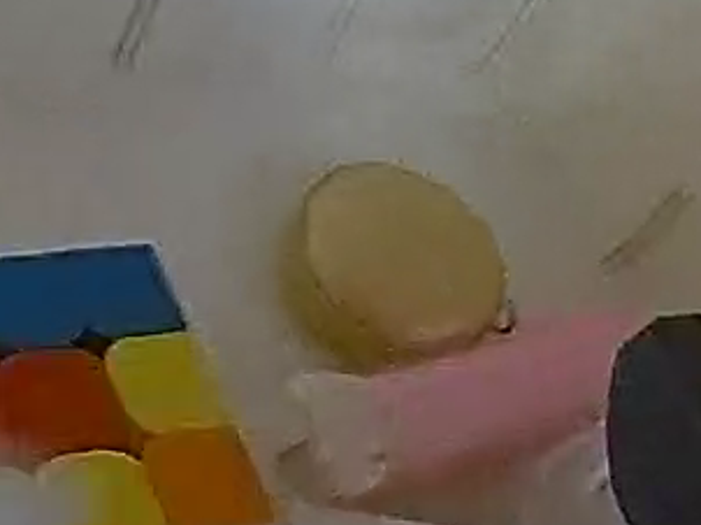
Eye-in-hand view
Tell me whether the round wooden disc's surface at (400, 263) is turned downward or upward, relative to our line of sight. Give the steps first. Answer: Normal (right, down, forward): (0.39, -0.58, -0.72)
Result: Up
